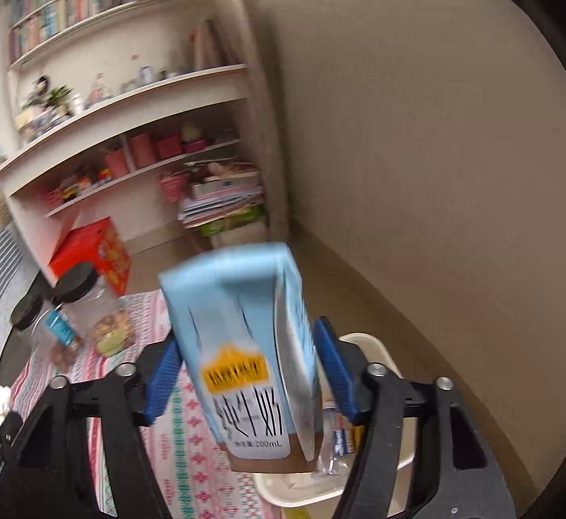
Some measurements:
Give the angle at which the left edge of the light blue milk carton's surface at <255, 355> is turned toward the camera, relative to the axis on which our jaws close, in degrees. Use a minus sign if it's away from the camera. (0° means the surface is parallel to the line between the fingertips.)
-1

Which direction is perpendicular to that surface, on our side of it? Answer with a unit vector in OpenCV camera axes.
(0.09, -0.07, -0.99)

